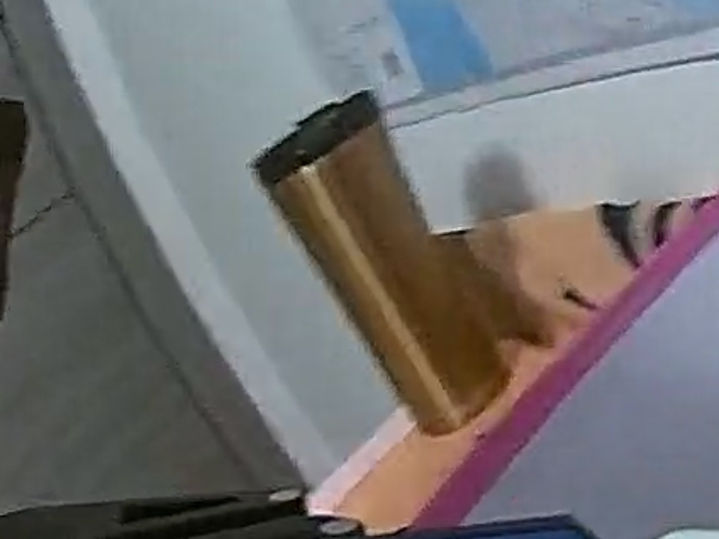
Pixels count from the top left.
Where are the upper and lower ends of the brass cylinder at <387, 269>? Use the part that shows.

<306, 118> and <476, 415>

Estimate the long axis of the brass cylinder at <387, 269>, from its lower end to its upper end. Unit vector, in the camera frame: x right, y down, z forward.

x=-0.51, y=-0.81, z=-0.28

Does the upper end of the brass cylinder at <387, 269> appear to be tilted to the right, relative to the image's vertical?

no

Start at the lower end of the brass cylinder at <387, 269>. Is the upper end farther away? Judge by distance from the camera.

no

